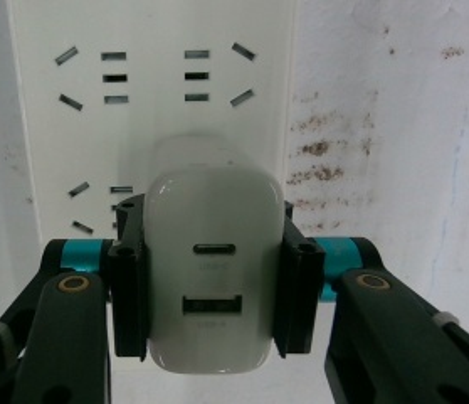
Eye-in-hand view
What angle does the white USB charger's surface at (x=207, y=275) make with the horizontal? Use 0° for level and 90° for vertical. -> 2°
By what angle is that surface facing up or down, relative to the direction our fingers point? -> up by 2°
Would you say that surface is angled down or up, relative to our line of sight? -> down
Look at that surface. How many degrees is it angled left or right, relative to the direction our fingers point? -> 0°
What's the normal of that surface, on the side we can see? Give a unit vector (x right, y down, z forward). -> [0.19, 0.27, -0.94]
